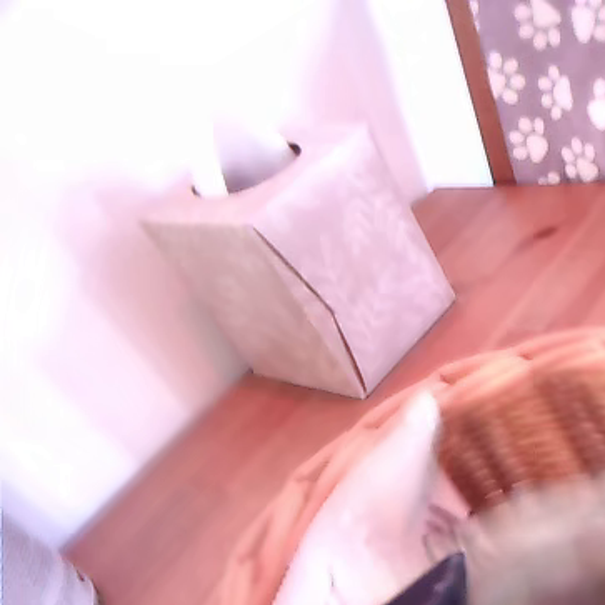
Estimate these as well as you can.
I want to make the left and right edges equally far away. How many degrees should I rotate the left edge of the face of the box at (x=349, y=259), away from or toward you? turn it away from me by 38 degrees
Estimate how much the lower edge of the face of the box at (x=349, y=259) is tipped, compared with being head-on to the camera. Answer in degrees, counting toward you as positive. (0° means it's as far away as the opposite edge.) -2
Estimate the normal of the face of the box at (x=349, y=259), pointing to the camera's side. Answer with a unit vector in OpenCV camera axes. [0.57, 0.06, -0.82]
